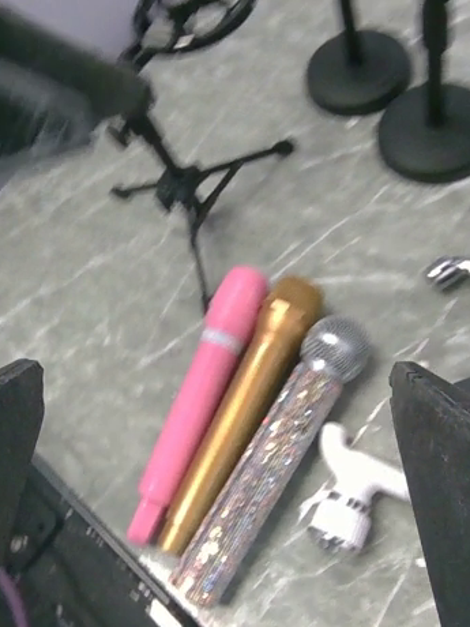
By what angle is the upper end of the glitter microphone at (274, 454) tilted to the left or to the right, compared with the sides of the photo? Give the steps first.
Ends: upper (352, 321); lower (188, 599)
Result: right by 30°

